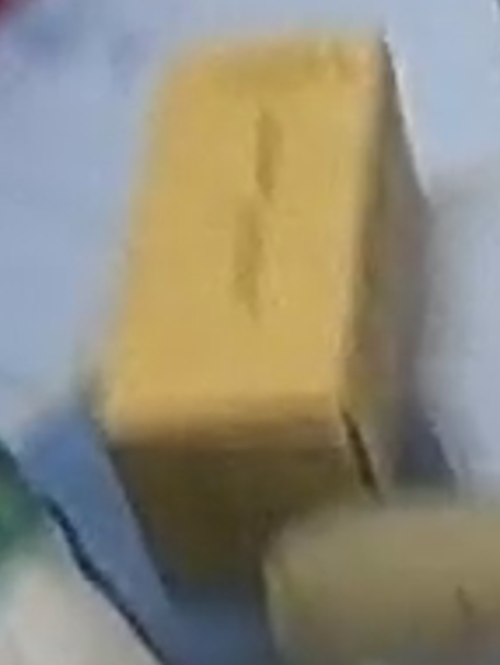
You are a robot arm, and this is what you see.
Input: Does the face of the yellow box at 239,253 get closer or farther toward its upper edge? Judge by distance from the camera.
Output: Farther.
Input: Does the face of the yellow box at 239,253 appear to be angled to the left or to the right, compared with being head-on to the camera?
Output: Left.
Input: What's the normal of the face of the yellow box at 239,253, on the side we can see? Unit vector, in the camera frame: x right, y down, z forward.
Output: (-0.25, -0.69, -0.68)
